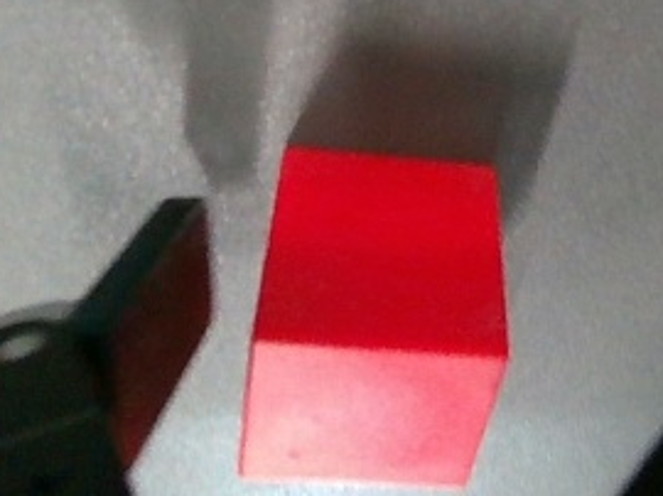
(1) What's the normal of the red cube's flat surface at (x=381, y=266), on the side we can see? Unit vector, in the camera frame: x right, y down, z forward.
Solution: [0.08, -0.60, -0.80]
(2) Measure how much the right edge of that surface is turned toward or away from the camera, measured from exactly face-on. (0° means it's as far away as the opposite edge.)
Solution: 8° away
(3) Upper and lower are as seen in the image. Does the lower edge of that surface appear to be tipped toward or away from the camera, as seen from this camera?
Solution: toward
